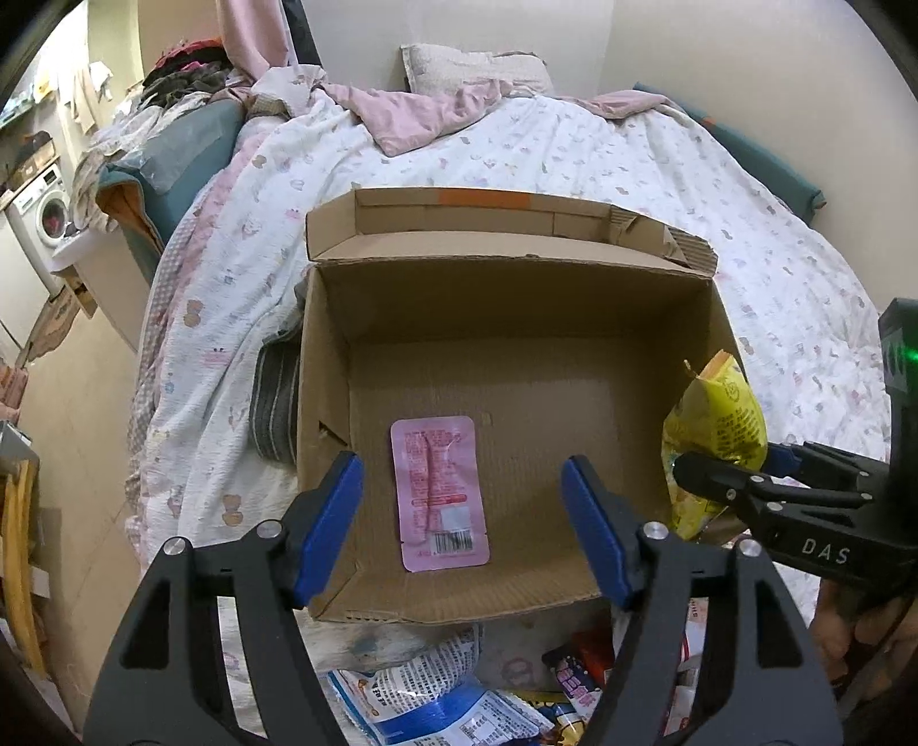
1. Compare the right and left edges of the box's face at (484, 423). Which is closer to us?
the left edge
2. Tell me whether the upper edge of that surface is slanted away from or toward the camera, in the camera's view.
away
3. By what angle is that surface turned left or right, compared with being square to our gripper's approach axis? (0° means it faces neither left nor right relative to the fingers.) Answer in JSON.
{"direction": "right", "degrees": 7}
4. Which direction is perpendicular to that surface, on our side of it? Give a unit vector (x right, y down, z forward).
(0.10, -0.39, -0.92)
